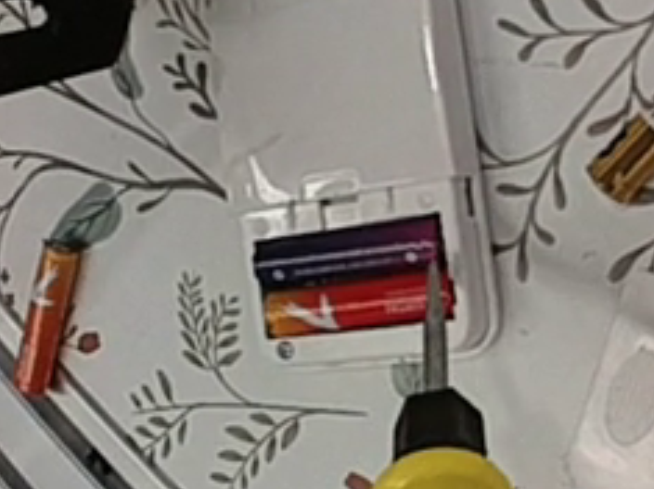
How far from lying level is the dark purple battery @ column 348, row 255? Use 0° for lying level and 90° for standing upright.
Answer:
1°
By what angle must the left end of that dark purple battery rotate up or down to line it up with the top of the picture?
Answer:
Turn it 8° up
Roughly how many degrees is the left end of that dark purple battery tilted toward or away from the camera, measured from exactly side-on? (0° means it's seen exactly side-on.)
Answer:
28° away
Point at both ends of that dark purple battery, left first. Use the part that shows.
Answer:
column 253, row 267 and column 443, row 242
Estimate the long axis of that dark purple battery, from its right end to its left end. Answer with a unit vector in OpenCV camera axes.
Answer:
[-0.87, 0.12, 0.48]
